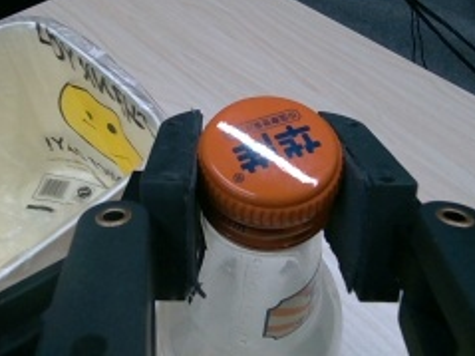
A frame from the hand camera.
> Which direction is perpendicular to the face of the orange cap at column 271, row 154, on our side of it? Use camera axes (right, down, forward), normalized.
(0.04, -0.65, -0.76)
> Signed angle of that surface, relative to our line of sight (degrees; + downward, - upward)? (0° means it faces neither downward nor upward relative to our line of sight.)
-44
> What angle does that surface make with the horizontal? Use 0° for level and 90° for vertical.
6°
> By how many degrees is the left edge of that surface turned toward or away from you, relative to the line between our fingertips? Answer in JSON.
{"direction": "none", "degrees": 0}
